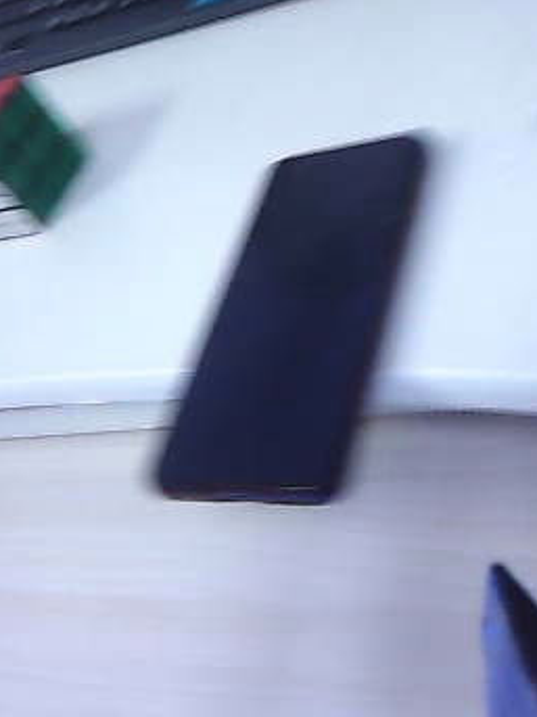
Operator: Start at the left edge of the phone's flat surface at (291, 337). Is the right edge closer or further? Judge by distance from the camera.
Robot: Closer
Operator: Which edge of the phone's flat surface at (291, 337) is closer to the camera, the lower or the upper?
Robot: The lower edge
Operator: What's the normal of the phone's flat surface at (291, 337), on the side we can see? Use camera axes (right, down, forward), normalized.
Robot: [-0.47, -0.62, -0.63]
